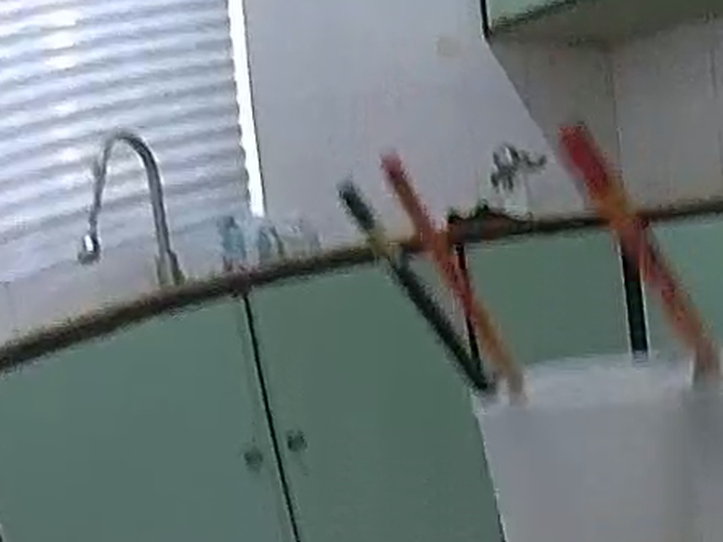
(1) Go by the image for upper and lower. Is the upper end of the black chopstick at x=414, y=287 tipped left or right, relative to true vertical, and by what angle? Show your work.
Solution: Ends: upper x=339, y=183; lower x=489, y=392
Axis, lower to upper (right, down, forward): [-0.56, -0.79, 0.27]
Up: [-0.19, -0.98, 0.03]
Result: 25° left.
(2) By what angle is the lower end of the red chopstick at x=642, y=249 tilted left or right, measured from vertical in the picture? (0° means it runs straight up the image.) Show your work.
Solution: Ends: lower x=719, y=375; upper x=562, y=127
Result: 32° right.
